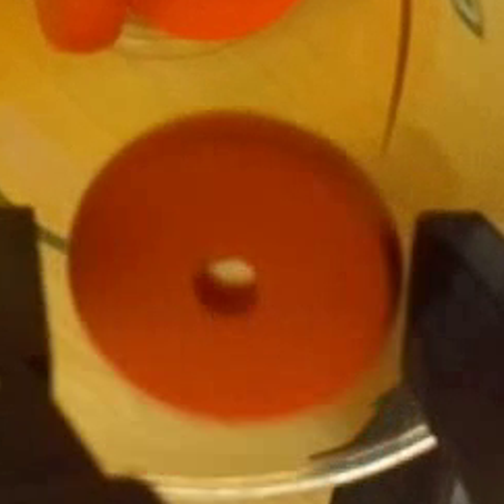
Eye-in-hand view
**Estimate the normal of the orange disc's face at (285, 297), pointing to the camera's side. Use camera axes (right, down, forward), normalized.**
(0.13, 0.34, -0.93)

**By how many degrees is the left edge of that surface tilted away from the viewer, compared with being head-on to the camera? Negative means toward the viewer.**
-9

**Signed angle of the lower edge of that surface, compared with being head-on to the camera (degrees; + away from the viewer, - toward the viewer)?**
22

